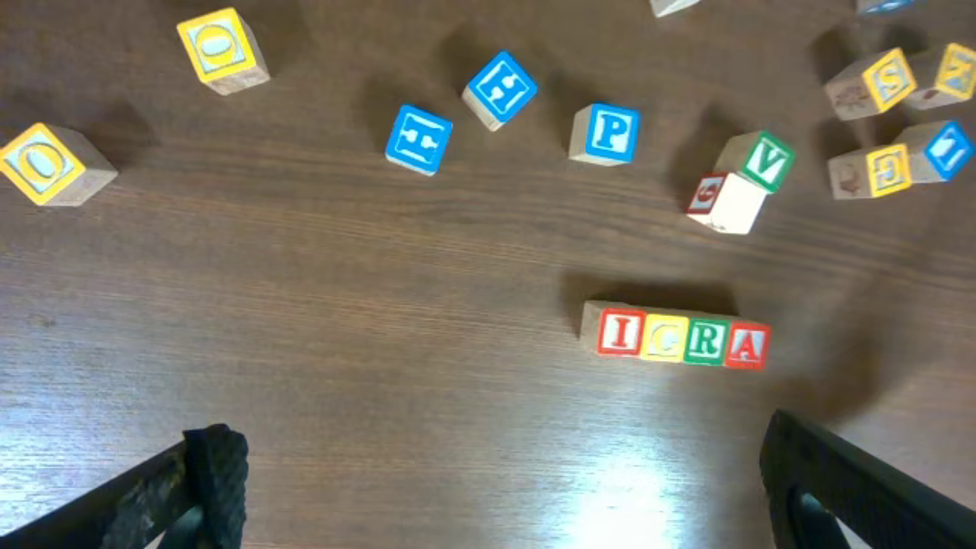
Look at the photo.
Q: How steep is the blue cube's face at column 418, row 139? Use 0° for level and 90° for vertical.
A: 0 deg
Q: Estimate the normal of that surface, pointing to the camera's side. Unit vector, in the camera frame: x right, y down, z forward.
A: x=0.17, y=0.12, z=-0.98
